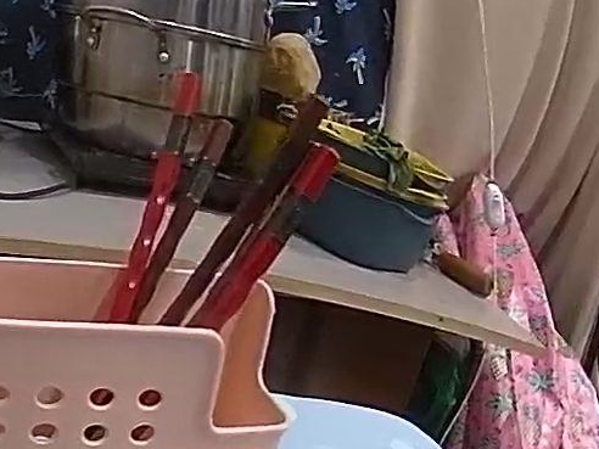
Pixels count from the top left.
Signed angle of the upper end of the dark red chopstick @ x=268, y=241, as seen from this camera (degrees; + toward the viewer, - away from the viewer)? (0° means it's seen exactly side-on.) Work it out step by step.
Ends: upper x=332, y=147; lower x=200, y=333
Axis, lower to upper (right, down, forward): [0.61, -0.79, 0.10]
Result: -3
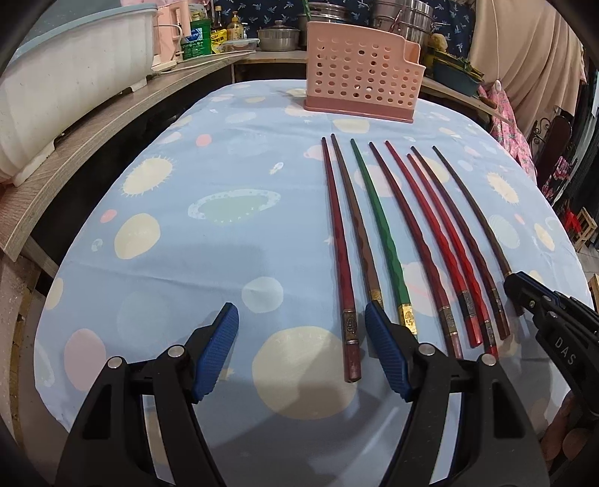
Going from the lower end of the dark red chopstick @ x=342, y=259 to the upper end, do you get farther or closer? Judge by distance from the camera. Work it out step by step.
Ends: upper x=322, y=137; lower x=353, y=381
Axis, lower to upper (right, down, forward): [0.00, -0.79, 0.61]
Result: farther
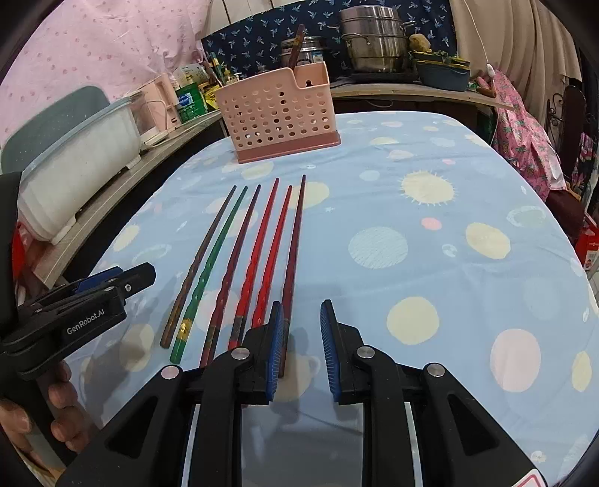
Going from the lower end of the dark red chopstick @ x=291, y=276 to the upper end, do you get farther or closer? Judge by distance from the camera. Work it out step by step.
Ends: upper x=303, y=174; lower x=280, y=377
Axis, lower to upper (right, down, forward): [0.07, -0.70, 0.71]
Result: farther
